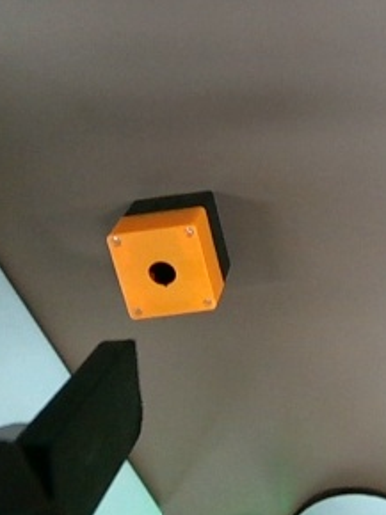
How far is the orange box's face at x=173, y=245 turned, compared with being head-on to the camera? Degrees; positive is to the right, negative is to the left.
-17
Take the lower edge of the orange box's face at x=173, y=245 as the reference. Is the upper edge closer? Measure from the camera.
Yes.
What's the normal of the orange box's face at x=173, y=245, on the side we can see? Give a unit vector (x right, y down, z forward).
(-0.23, 0.50, -0.83)
